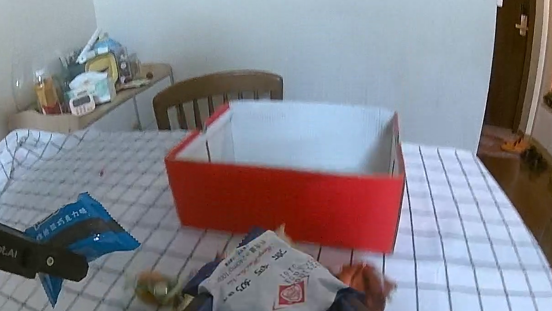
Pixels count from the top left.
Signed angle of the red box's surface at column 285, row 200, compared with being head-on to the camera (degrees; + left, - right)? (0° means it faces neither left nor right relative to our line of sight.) 18
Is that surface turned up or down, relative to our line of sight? down
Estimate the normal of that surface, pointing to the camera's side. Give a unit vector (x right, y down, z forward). x=-0.27, y=0.51, z=-0.82
